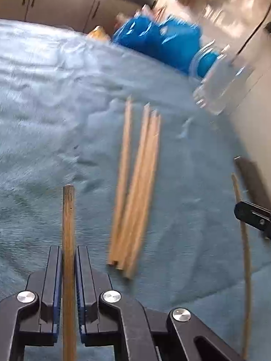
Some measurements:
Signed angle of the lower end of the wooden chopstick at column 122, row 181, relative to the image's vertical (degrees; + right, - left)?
-7
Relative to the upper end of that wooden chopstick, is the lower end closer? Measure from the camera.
Yes.
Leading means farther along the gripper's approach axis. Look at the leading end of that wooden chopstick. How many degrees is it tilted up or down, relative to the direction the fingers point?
41° up.
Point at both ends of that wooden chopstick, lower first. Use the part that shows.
column 109, row 264 and column 129, row 97
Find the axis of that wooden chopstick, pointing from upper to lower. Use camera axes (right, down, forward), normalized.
[-0.06, 0.77, -0.63]
